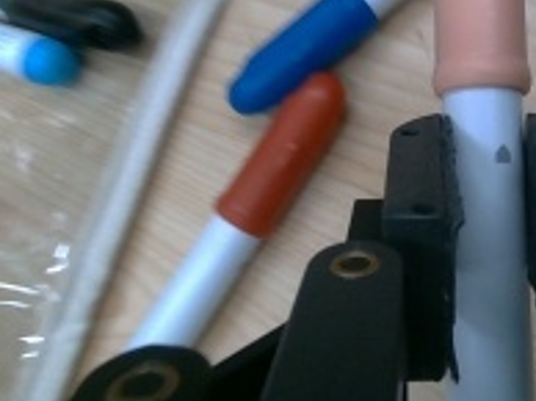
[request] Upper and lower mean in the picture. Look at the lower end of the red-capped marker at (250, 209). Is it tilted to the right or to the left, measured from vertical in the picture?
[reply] left
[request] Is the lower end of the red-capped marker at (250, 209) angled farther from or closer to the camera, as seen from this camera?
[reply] farther
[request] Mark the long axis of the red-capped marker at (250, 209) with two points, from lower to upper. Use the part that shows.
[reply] (151, 358) and (337, 79)
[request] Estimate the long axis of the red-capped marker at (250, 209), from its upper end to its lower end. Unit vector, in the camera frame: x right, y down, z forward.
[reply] [-0.53, 0.83, 0.13]
